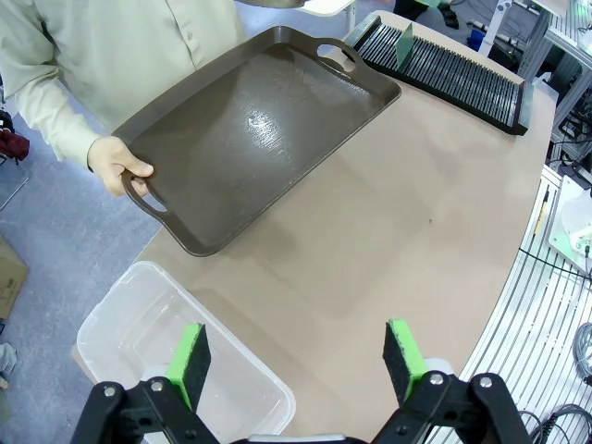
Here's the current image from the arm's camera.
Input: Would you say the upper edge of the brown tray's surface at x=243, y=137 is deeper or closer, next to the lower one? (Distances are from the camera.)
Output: Deeper.
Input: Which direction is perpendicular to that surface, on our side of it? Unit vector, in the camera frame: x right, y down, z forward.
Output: (-0.09, -0.41, -0.91)
